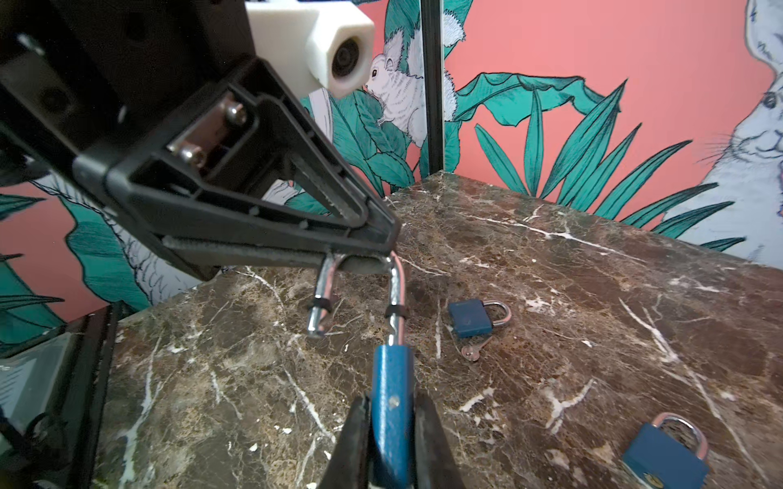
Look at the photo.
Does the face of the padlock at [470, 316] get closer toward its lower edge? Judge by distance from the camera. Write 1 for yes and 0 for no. 1
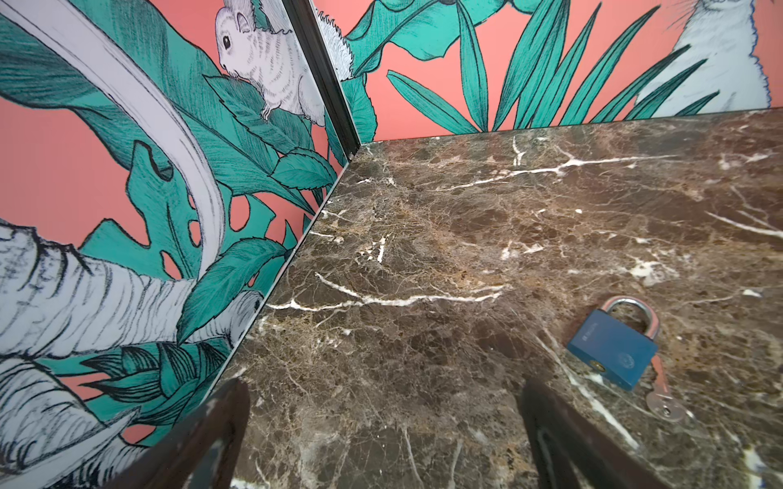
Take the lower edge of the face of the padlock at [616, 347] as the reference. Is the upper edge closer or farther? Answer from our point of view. Farther
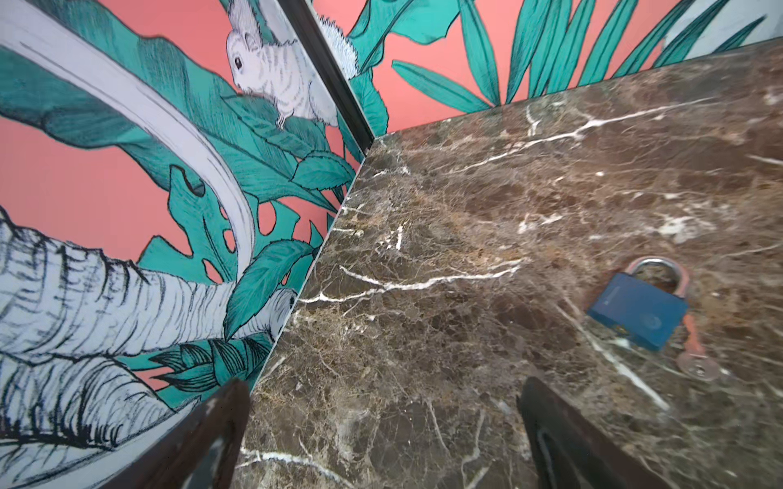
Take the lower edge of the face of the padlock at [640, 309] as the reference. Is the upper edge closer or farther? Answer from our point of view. Farther
